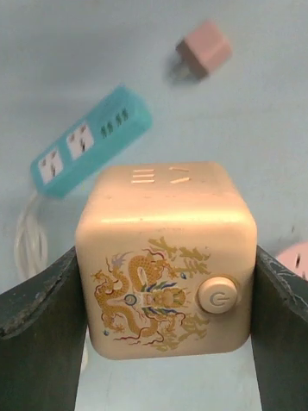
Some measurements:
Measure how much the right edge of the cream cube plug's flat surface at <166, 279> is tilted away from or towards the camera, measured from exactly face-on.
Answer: 2° away from the camera
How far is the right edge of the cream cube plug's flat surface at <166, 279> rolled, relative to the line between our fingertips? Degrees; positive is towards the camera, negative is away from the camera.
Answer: -3
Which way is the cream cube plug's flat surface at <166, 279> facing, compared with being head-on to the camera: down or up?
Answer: down
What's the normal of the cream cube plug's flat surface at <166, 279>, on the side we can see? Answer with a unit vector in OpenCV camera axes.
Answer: (-0.01, 0.27, -0.96)
